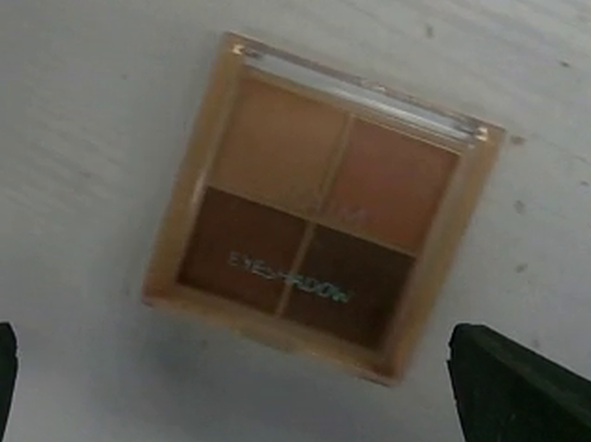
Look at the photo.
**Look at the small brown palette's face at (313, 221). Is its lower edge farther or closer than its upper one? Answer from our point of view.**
farther

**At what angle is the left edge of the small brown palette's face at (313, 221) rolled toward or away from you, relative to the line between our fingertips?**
away by 3°

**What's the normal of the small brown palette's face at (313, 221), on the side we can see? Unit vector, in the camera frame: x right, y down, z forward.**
(0.03, 0.18, -0.98)

